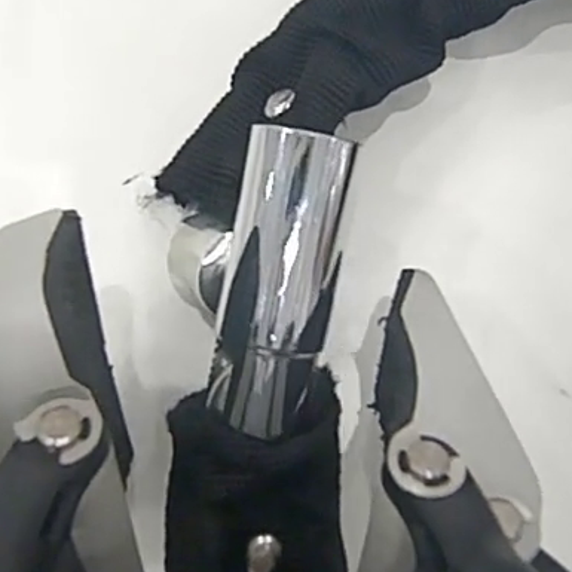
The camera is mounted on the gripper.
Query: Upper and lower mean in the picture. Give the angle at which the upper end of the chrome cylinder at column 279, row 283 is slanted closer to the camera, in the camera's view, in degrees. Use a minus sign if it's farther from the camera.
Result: -3
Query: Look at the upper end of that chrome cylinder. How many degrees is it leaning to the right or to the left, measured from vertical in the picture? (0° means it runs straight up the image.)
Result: 9 degrees right
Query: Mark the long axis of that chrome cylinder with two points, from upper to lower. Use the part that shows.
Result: column 304, row 129 and column 254, row 436
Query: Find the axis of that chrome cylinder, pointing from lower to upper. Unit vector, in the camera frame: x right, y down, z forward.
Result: x=0.16, y=-0.99, z=0.05
